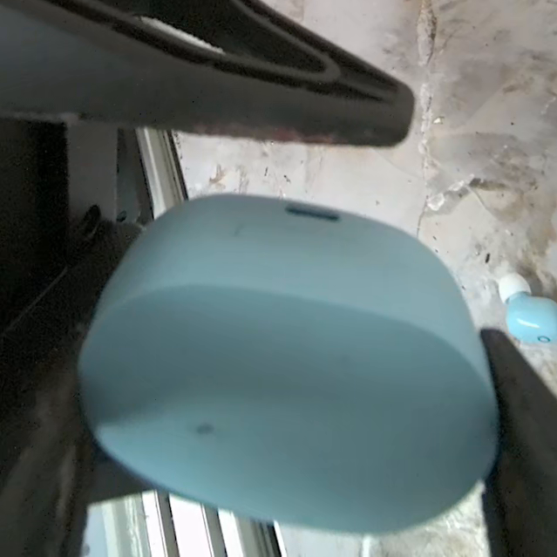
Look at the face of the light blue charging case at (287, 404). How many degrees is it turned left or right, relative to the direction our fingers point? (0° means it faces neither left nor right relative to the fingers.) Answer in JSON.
{"direction": "left", "degrees": 6}
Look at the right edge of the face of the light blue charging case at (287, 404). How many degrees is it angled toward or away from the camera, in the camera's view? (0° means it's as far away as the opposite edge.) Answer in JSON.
{"direction": "toward", "degrees": 7}
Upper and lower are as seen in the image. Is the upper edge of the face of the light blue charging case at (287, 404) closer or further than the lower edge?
closer
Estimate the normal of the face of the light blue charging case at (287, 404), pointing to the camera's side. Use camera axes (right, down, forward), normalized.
[-0.09, 0.63, -0.77]
